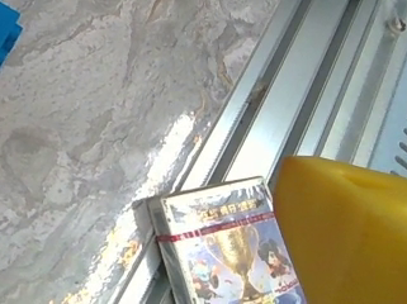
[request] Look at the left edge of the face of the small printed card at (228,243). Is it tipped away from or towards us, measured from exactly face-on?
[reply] Towards.
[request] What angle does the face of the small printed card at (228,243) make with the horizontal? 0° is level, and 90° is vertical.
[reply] 3 degrees.
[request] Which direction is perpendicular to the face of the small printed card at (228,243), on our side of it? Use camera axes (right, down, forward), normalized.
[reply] (0.45, -0.19, -0.87)
